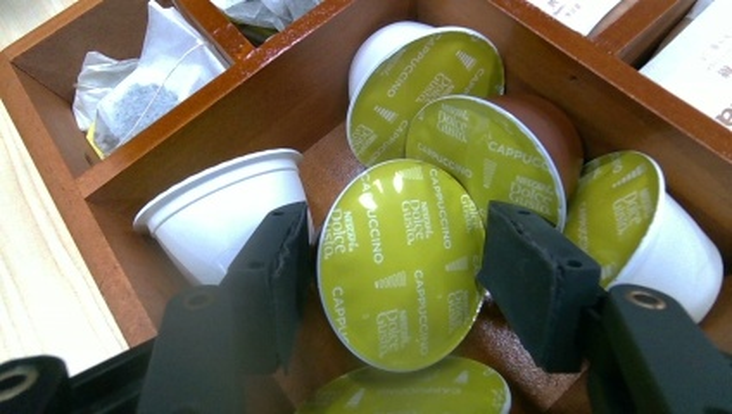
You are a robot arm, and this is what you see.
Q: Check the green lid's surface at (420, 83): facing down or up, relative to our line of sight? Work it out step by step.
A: Normal (right, down, forward): (0.30, 0.68, -0.67)
Result: Down
